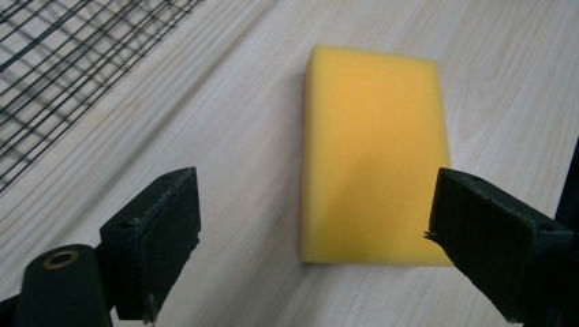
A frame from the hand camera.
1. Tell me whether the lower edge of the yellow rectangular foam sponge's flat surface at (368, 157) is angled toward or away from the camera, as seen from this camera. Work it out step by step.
Normal (right, down, forward): x=0.14, y=-0.26, z=-0.96
Result: Toward
